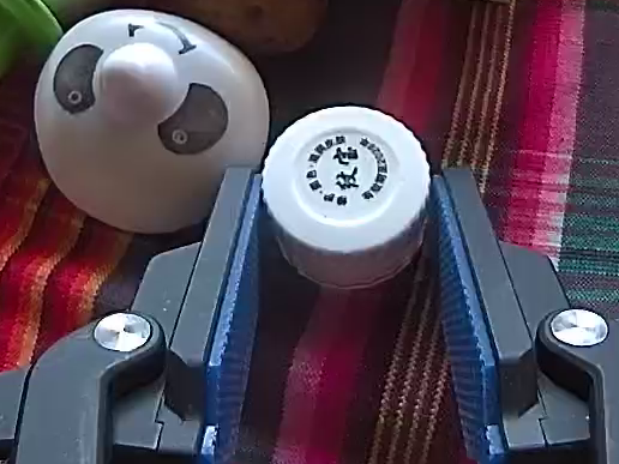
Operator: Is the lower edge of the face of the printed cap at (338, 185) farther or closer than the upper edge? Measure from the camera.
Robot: Closer
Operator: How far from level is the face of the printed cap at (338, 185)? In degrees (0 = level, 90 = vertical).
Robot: 1 deg
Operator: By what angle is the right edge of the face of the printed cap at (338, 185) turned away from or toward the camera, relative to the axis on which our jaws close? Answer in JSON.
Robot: {"direction": "toward", "degrees": 4}
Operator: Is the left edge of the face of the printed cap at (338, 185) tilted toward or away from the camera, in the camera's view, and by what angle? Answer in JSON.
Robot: {"direction": "away", "degrees": 4}
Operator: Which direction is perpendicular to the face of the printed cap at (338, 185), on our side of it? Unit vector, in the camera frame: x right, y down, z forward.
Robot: (-0.11, -0.36, -0.93)
